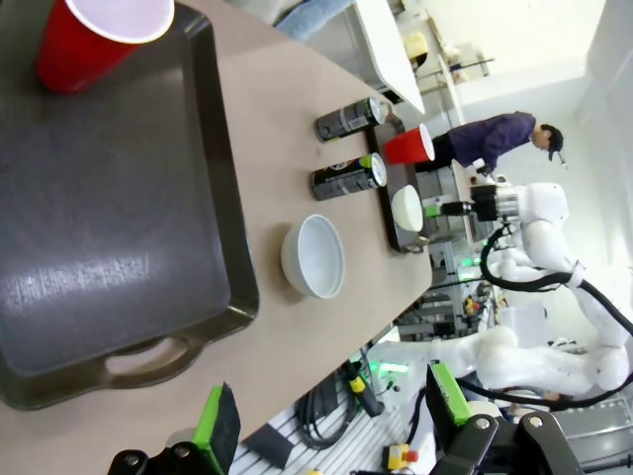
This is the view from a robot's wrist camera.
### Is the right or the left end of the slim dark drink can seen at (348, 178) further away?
the left end

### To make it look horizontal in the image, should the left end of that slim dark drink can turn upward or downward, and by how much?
turn it upward by 14°

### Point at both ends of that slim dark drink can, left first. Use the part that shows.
(311, 187) and (385, 169)

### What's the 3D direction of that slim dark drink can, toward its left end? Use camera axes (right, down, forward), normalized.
(-0.84, 0.14, 0.52)

